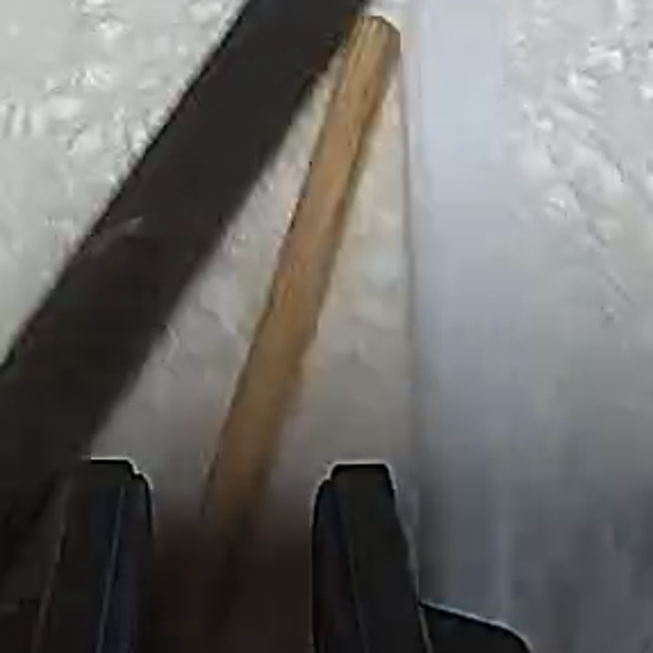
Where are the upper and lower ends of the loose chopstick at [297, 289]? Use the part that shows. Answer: [382, 16] and [210, 560]
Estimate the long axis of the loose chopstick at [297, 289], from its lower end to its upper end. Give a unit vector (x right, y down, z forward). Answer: [0.27, -0.90, 0.35]
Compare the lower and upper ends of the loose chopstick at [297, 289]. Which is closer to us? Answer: Lower
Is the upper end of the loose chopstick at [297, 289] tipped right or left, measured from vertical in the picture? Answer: Right
